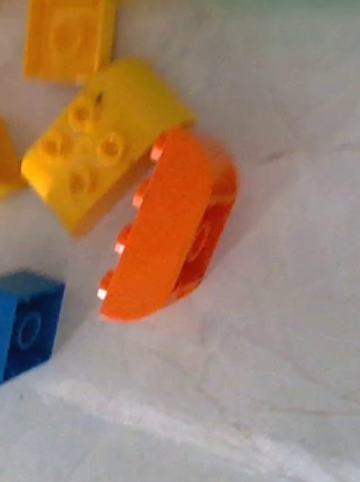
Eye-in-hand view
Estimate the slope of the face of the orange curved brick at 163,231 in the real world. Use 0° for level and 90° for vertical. 0 degrees.
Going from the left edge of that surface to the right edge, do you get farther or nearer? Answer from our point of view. Nearer.
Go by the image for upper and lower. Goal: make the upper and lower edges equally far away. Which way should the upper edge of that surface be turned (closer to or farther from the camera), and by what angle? Turn it farther from the camera by 4 degrees.
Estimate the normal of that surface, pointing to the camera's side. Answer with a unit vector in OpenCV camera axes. [-0.35, 0.08, -0.93]
